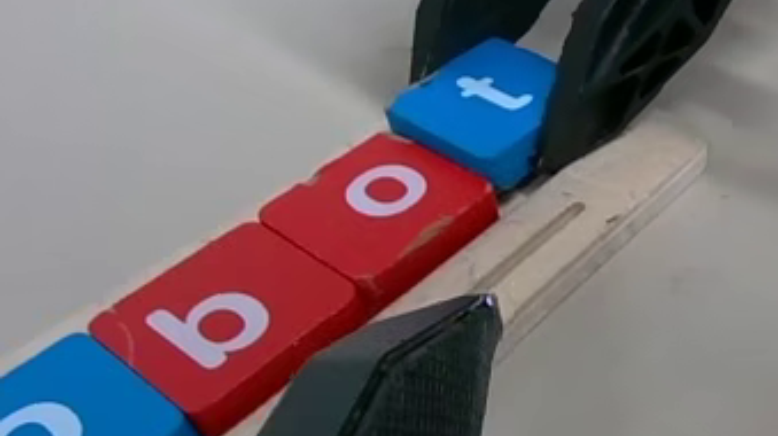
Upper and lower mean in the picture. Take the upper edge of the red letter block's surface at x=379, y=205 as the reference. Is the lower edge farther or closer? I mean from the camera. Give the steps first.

Normal (right, down, forward): [-0.20, -0.72, -0.66]
Result: closer

